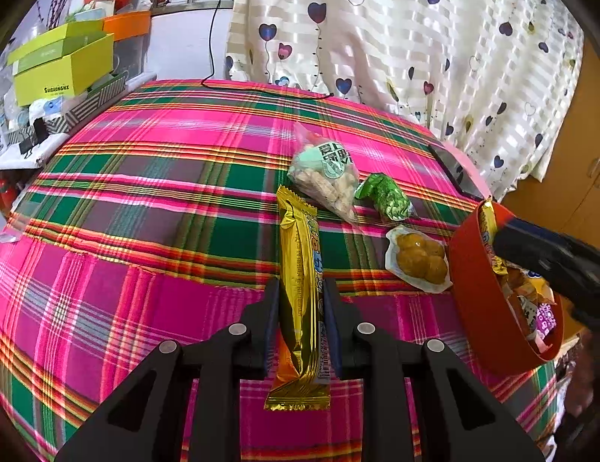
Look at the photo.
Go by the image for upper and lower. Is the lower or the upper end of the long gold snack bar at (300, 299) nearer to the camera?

the lower end

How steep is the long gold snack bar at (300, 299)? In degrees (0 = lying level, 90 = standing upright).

3 deg

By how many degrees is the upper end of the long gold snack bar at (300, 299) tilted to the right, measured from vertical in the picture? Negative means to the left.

-2

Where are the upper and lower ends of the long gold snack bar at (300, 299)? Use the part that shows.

(297, 185) and (303, 410)

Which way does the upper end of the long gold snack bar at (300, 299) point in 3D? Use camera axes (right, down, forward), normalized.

[-0.03, -0.80, 0.60]

